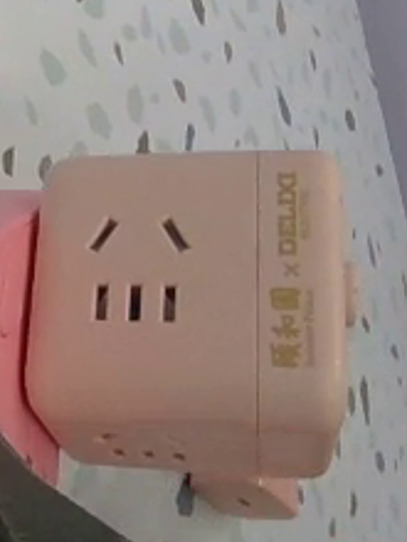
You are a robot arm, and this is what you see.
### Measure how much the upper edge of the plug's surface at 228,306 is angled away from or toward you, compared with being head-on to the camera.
Away by 19 deg.

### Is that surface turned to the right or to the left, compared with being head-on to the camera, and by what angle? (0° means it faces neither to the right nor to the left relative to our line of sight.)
Left by 3 deg.

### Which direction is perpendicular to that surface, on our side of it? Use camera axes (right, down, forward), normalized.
x=-0.07, y=-0.36, z=-0.93

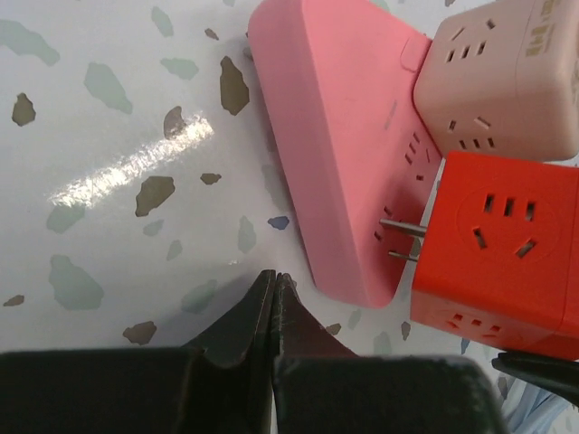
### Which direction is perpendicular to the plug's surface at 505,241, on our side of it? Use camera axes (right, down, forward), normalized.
x=-0.26, y=-0.45, z=-0.85

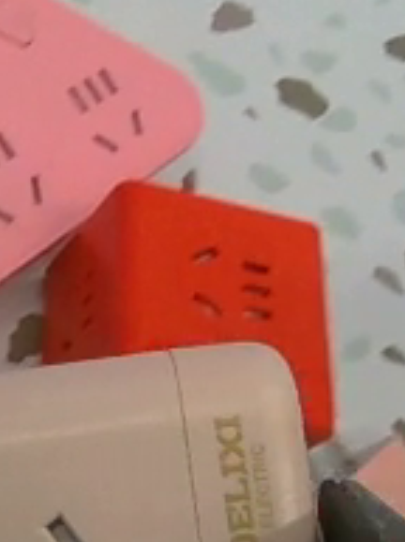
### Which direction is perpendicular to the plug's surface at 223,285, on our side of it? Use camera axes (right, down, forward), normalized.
x=0.46, y=-0.41, z=-0.79

